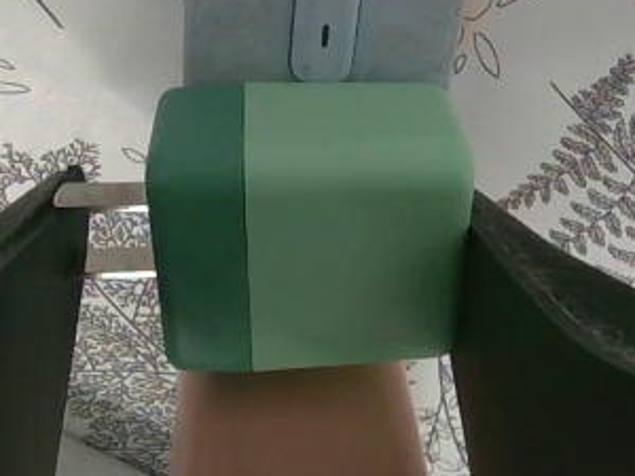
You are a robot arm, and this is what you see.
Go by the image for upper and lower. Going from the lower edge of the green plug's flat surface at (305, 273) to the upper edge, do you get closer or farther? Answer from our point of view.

closer

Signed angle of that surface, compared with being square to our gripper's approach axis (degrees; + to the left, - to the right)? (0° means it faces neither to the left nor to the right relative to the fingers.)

-1

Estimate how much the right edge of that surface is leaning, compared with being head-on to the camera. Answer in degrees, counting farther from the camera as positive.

3

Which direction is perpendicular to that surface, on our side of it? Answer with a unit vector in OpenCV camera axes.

[0.06, 0.55, -0.83]

